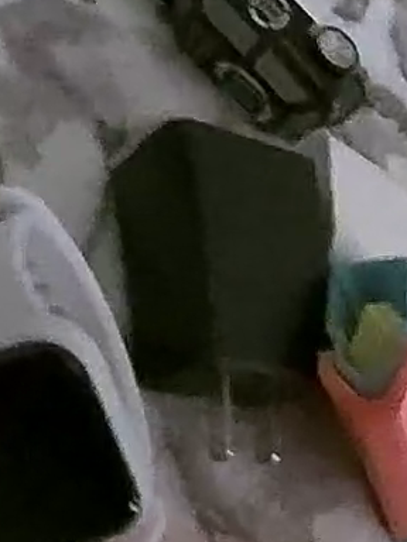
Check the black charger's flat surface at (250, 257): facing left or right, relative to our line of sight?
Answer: Right
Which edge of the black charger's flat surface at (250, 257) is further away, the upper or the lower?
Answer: Upper
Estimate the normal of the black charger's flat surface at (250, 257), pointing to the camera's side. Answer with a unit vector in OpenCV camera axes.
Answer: (0.58, -0.30, -0.75)
